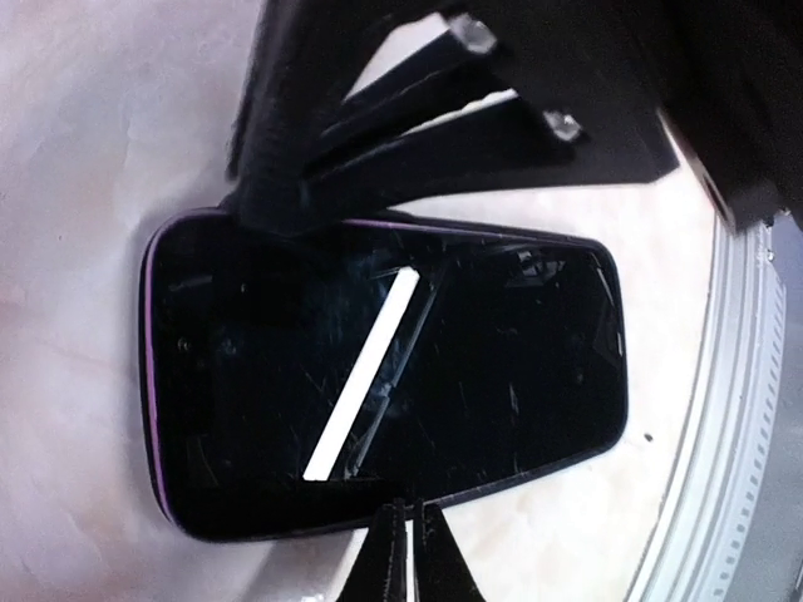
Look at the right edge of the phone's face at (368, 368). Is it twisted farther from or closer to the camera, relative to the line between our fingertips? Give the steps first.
Normal (right, down, forward): x=0.47, y=-0.11, z=-0.88
Line between the fingertips: x=1.00, y=-0.02, z=-0.01
Result: Farther.
